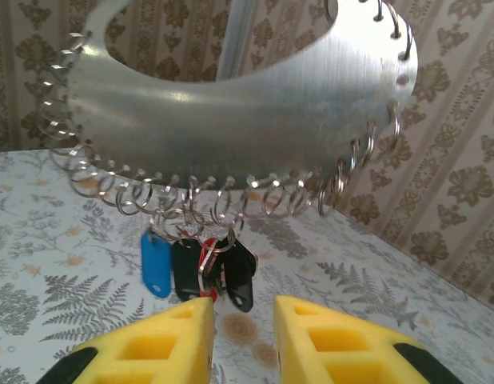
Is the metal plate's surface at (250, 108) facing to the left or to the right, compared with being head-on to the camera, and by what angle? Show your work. Normal (right, down, forward): [-0.29, 0.09, -0.95]
Result: 17° left
